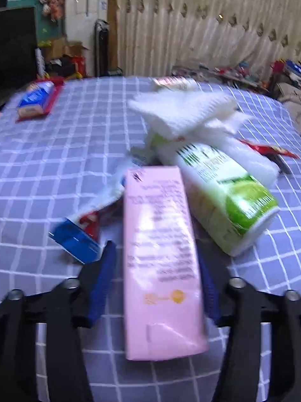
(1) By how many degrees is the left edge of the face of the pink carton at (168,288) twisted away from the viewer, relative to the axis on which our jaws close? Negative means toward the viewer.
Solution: 1
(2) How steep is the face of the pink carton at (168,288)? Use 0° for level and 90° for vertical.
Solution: 7°
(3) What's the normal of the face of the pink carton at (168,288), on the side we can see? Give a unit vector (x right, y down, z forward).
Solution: [-0.01, -0.54, -0.84]
